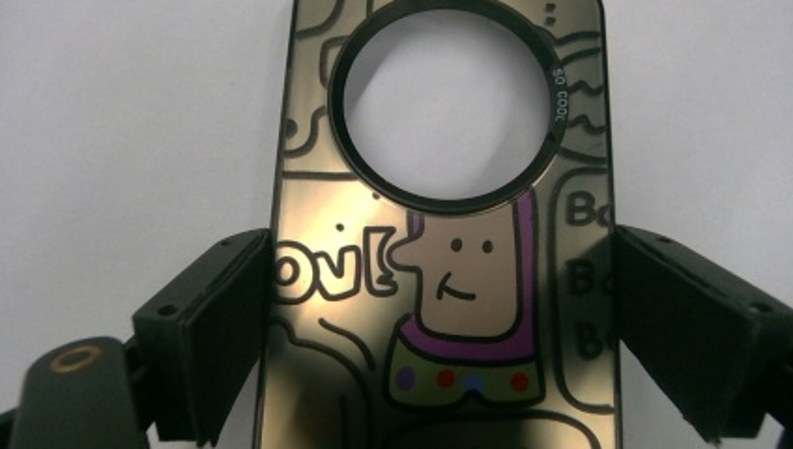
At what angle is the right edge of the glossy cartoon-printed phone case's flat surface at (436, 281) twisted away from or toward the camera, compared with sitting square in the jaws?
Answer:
toward by 1 degree
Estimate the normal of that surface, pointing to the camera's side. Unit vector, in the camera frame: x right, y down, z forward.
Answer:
x=-0.02, y=-0.14, z=-0.99
